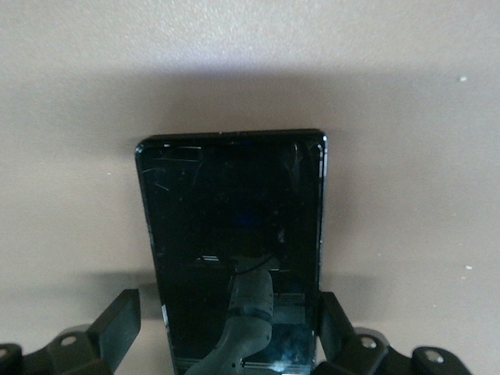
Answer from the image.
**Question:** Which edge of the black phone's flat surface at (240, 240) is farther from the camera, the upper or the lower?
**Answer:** Lower

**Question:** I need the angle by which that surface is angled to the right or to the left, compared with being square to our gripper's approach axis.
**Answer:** Left by 2°

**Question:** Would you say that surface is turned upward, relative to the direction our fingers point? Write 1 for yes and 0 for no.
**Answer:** 0

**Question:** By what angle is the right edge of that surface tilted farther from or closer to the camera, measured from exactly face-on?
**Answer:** Closer by 4°

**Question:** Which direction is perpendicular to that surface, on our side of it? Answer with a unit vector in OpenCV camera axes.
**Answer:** (-0.03, 0.34, -0.94)

